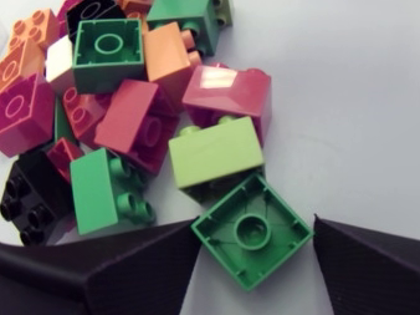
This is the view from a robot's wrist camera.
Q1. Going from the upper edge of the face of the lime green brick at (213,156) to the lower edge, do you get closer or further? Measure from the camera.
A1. closer

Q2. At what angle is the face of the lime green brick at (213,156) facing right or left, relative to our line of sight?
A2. 12° left

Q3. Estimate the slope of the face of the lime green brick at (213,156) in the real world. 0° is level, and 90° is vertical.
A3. 1°

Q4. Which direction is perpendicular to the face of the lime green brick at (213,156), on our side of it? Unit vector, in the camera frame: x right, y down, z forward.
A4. [-0.21, -0.31, -0.93]

